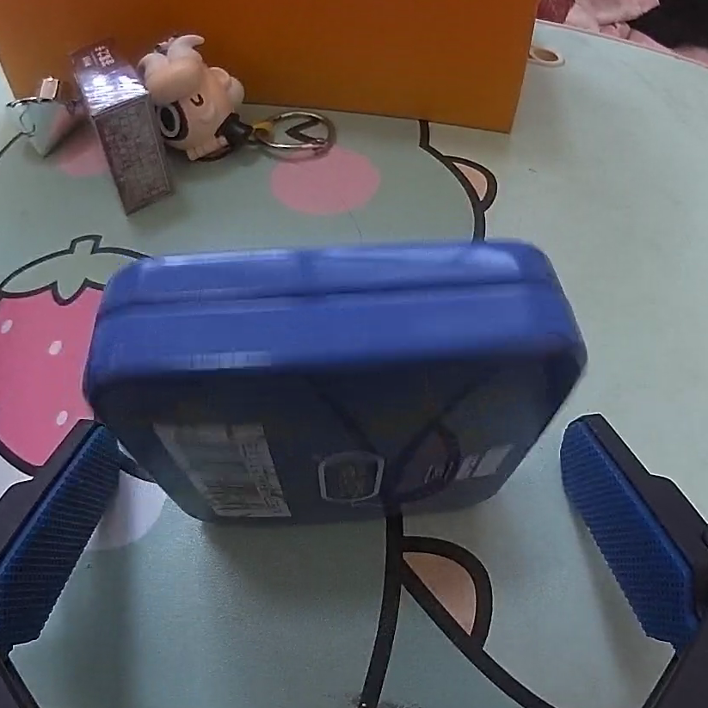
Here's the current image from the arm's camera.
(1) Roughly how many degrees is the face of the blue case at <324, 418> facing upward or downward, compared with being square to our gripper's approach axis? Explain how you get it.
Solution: Normal (right, down, forward): [0.07, 0.82, -0.56]
Fingers: [-0.03, -0.39, 0.92]
Result: 32° down
